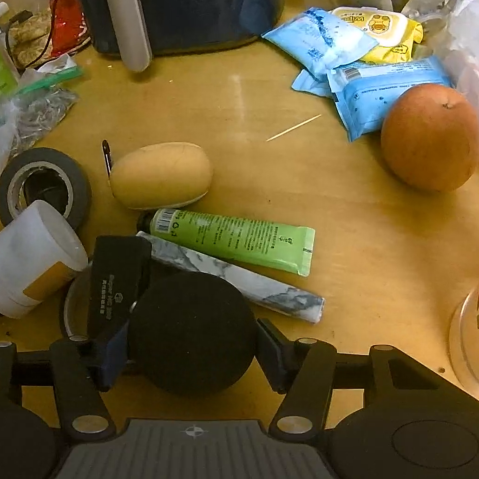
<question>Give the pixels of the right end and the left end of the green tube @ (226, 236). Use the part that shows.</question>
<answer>(313, 255) and (139, 218)</answer>
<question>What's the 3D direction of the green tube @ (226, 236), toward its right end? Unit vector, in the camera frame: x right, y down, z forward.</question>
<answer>x=0.98, y=0.20, z=-0.09</answer>
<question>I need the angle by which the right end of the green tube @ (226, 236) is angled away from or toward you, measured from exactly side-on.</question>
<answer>8 degrees toward.</answer>
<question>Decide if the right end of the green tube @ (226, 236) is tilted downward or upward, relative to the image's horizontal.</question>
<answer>Down.</answer>
